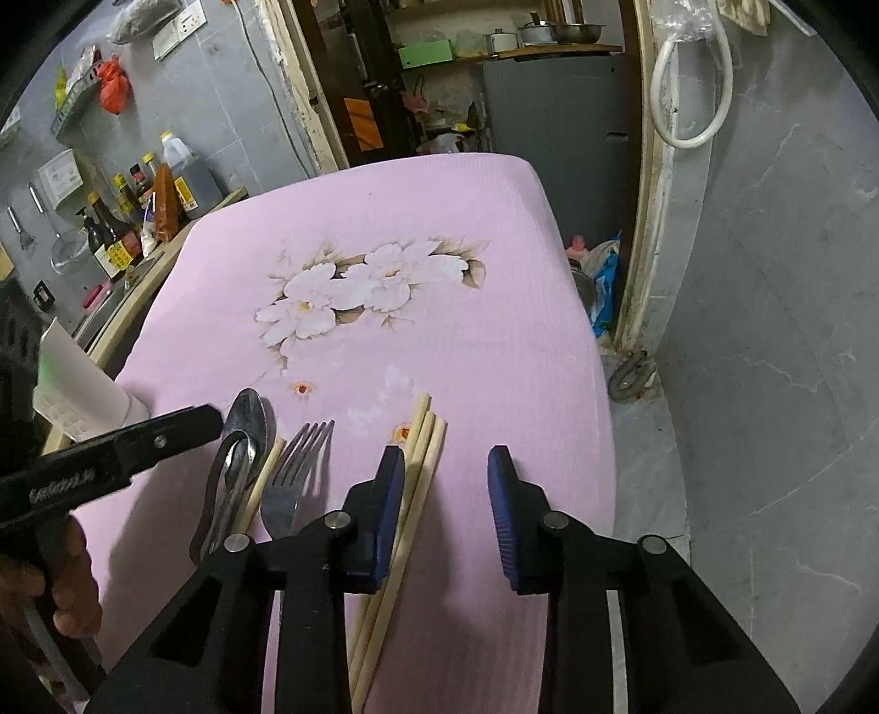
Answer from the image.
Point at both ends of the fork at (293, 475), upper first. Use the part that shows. (323, 415) and (266, 535)
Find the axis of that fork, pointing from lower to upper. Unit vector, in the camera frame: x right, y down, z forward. x=0.15, y=-0.60, z=0.79
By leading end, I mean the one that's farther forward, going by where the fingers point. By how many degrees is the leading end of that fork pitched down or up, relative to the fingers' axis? Up by 24°.
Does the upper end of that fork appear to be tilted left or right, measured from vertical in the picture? Right.
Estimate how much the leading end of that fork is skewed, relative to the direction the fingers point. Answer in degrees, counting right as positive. 9
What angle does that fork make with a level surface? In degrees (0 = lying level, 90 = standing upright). 14°.
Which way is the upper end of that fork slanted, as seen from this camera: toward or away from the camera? Away from the camera.
